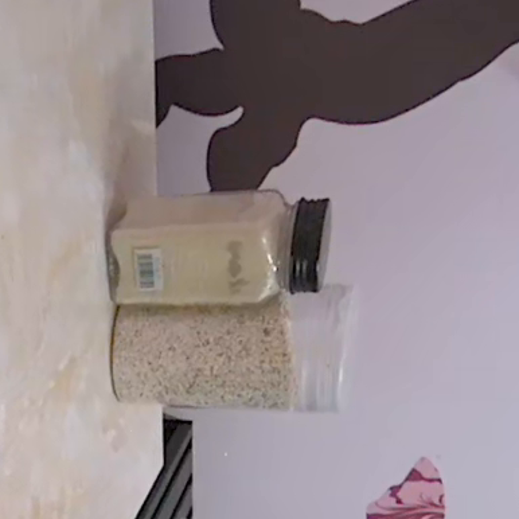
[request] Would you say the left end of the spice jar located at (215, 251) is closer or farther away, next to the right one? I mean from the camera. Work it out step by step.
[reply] Ends: left (110, 255); right (327, 247)
Axis, right to left (right, down, forward): x=-0.98, y=-0.03, z=0.19
Result: Farther away
